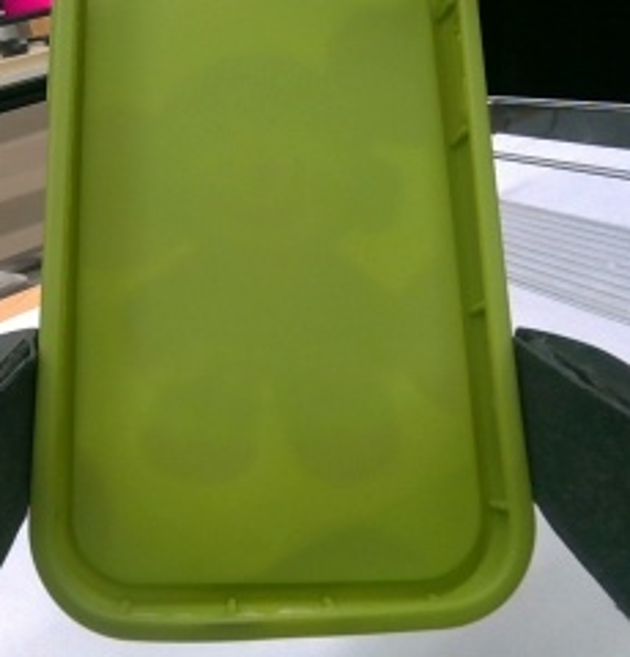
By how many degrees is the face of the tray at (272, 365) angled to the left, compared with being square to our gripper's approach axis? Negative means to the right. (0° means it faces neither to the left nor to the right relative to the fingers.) -5
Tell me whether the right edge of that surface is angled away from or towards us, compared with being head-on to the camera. away
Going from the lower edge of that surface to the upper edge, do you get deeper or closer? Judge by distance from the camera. deeper
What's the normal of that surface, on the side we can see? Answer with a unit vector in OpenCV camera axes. [0.24, -0.30, -0.92]
